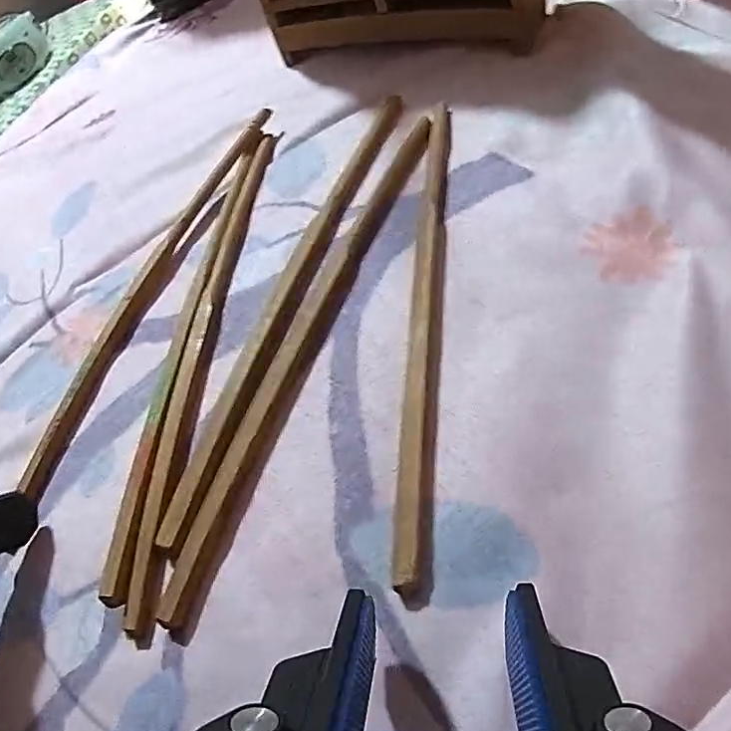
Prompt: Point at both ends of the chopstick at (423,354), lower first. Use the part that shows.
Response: (407,603) and (441,106)

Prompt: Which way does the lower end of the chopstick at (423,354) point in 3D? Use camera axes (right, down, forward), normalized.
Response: (-0.10, 0.81, -0.58)

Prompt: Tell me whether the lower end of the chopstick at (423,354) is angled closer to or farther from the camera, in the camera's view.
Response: Closer

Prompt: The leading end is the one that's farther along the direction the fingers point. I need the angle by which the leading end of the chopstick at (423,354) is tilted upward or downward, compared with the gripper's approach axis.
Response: Up by 47°

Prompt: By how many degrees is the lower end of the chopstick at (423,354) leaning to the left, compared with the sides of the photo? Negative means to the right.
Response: 4

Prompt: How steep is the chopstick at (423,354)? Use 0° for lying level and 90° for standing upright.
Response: 0°

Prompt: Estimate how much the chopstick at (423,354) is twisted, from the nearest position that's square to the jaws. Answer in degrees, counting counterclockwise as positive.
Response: -3

